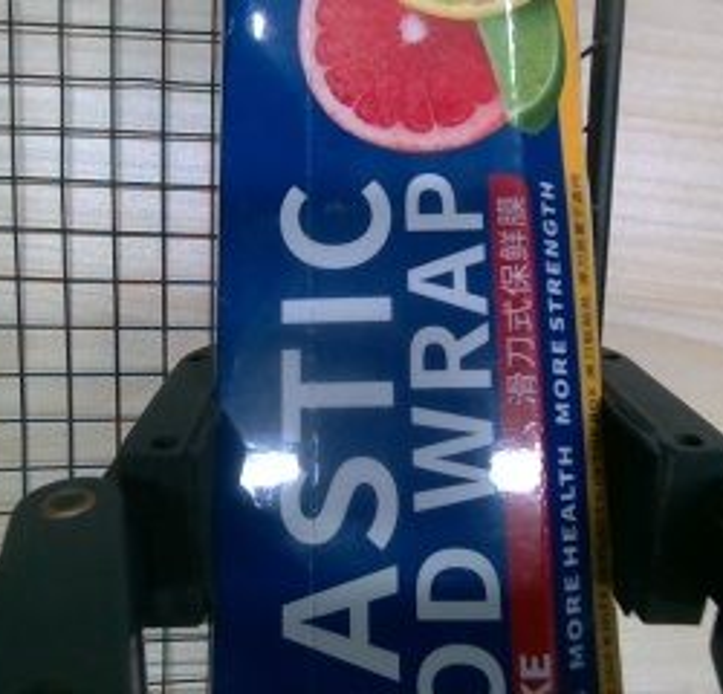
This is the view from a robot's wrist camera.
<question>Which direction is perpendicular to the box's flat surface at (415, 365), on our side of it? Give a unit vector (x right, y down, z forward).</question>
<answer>x=0.01, y=-0.11, z=-0.99</answer>
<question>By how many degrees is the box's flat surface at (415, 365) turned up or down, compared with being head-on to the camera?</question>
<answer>5° up</answer>
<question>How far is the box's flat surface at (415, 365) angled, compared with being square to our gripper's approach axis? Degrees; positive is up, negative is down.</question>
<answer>25</answer>
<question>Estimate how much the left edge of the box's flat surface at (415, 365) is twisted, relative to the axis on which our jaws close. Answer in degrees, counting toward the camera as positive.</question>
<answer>-1</answer>
